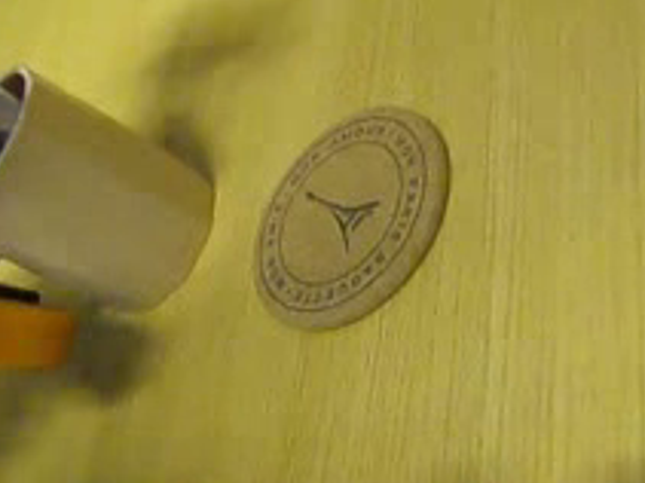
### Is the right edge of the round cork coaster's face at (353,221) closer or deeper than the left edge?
closer

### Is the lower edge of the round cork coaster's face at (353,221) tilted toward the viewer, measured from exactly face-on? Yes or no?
yes

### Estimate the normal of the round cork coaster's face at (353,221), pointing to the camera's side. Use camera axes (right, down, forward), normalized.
(-0.71, -0.38, -0.58)

